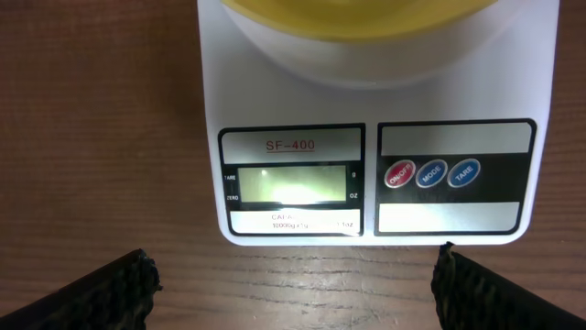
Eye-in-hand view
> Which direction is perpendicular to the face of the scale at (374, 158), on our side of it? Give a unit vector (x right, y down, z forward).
(-0.08, 0.25, -0.97)
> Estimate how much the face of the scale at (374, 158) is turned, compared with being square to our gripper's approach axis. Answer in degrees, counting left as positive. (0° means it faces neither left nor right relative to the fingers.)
4
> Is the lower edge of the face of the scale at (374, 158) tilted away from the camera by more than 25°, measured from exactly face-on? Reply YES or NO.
NO
